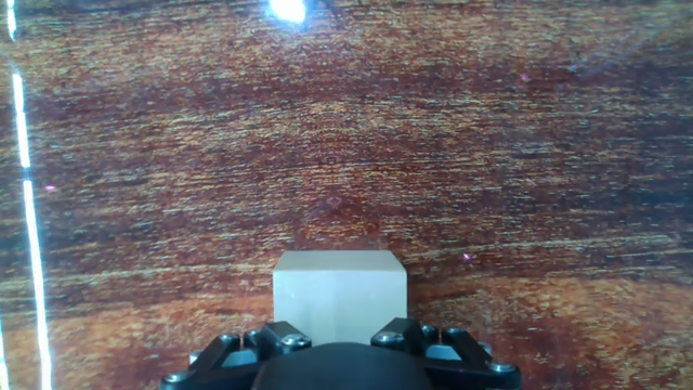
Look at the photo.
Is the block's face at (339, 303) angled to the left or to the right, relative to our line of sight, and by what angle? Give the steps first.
Normal (right, down, forward): (0.01, 0.00, -1.00)
Result: 0°.
